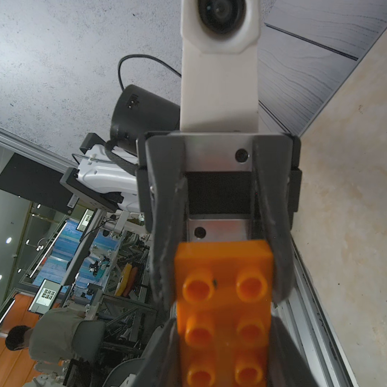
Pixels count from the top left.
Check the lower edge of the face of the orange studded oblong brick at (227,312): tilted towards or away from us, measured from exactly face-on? Away from us
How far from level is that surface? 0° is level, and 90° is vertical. 76 degrees
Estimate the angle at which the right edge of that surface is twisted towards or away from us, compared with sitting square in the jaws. 4 degrees away from us
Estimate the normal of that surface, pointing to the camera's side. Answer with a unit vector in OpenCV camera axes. [-0.06, 0.17, -0.98]
